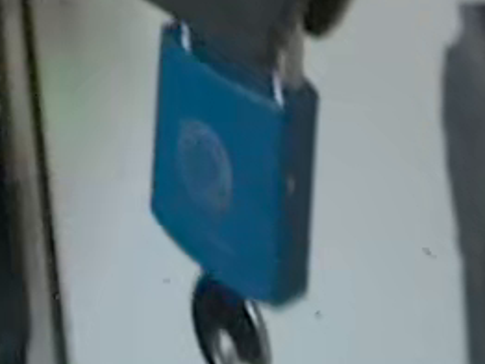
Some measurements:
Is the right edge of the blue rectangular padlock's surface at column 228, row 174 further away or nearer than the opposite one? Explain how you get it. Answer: Normal (right, down, forward): (-0.67, 0.29, -0.68)
Result: nearer
